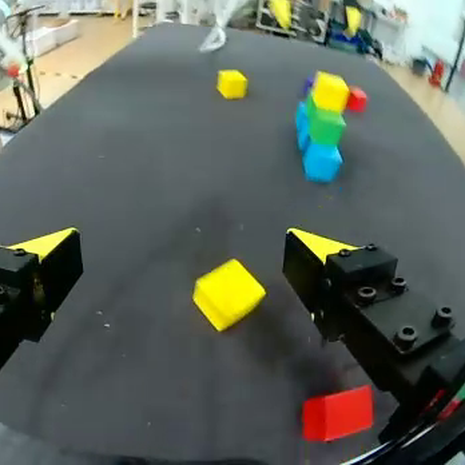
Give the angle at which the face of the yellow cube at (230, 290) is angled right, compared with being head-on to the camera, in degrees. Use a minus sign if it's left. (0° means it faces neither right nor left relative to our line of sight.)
9
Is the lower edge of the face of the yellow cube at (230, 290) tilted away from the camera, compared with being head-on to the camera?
No.
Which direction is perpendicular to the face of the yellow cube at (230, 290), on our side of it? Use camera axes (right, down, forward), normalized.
(0.15, -0.52, -0.84)
